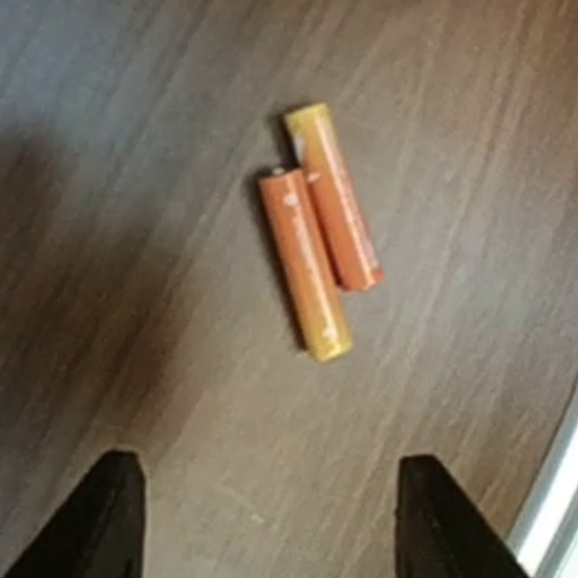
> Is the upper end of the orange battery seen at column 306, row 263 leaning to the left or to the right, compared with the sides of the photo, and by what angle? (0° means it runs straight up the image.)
left by 16°
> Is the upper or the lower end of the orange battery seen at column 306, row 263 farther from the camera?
lower
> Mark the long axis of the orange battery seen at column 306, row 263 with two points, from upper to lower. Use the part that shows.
column 280, row 169 and column 333, row 358
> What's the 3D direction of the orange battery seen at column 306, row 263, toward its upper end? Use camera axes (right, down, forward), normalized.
[-0.27, -0.94, -0.19]
